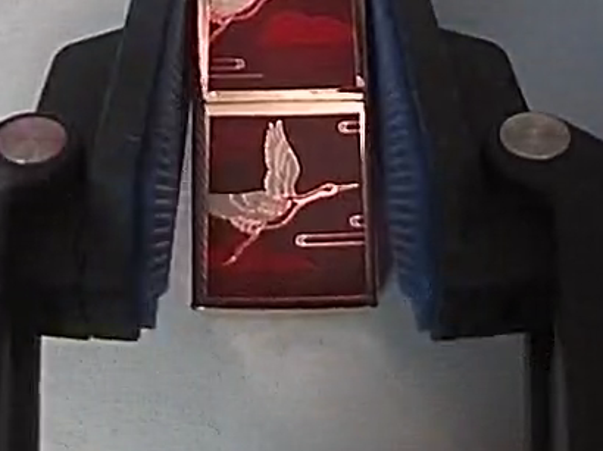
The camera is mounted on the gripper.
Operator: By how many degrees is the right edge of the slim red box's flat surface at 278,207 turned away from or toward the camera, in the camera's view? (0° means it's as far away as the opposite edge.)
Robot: Away by 2 deg.
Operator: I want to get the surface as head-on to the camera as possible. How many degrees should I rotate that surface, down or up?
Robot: Turn it down by 2 deg.
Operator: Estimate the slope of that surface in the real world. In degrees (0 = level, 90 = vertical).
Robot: 8 deg.
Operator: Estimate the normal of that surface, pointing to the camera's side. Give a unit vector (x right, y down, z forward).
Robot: x=0.07, y=-0.02, z=-1.00
